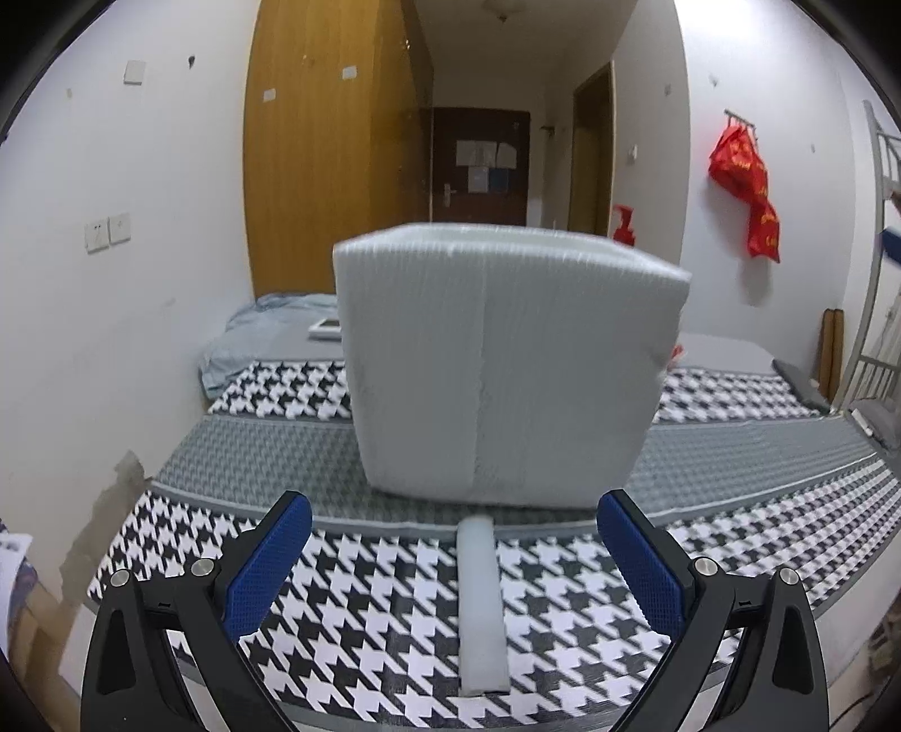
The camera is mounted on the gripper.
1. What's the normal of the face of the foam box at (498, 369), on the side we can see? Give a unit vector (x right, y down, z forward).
[-0.11, 0.45, -0.89]
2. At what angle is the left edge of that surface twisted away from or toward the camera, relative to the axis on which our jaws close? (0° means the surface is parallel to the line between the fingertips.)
Away from the camera by 7°
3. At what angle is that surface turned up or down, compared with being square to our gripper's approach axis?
Down by 16°
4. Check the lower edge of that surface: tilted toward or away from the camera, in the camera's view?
Away from the camera
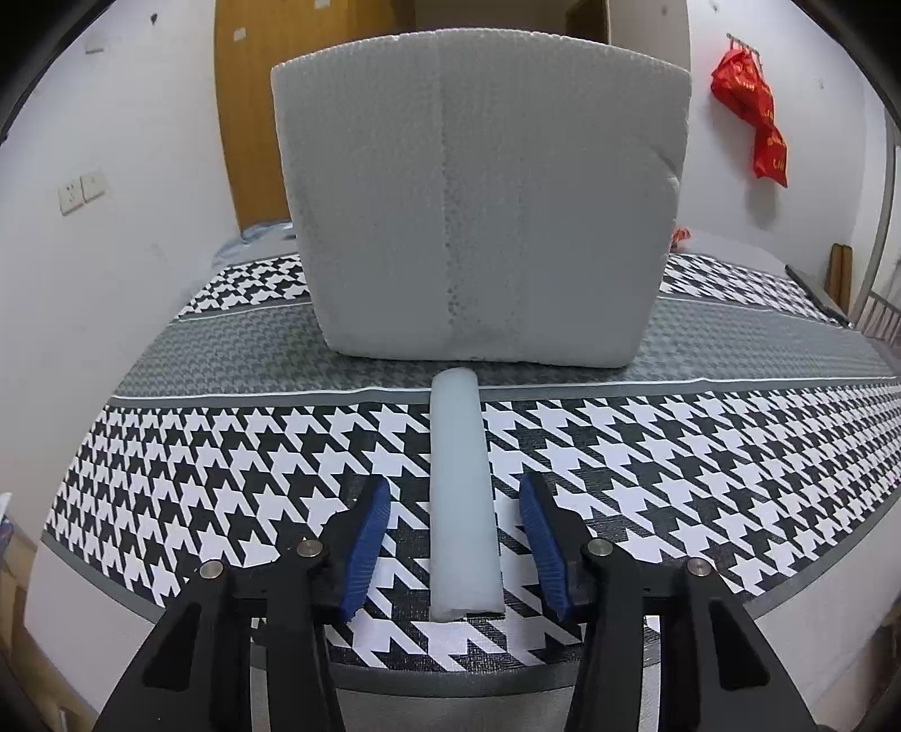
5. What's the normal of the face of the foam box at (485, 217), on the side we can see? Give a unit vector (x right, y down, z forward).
[-0.09, 0.63, -0.77]
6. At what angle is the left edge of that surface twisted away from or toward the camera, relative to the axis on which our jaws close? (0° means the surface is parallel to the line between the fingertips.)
Away from the camera by 5°
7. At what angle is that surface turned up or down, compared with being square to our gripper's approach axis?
Down by 29°
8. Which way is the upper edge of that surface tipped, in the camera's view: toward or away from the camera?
Toward the camera
